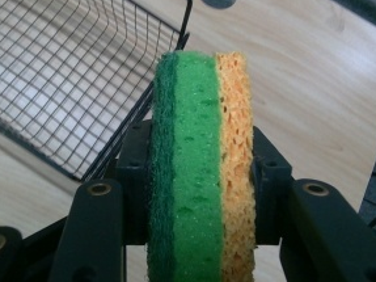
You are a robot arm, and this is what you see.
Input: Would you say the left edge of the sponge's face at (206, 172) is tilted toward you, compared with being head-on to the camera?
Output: Yes.
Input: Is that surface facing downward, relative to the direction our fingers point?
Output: No.
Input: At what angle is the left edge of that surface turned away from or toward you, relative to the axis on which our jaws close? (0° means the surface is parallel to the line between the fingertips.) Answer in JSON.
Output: {"direction": "toward", "degrees": 5}
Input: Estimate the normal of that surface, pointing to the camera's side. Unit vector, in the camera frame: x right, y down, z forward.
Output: (0.16, -0.22, -0.96)
